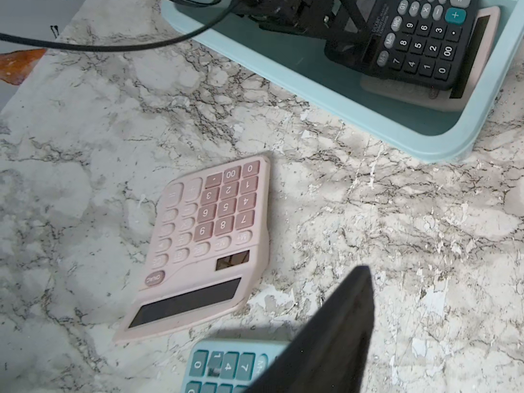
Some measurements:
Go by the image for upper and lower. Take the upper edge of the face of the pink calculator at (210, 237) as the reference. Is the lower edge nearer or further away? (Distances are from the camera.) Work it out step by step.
Normal (right, down, forward): x=-0.60, y=-0.28, z=-0.75
Result: nearer

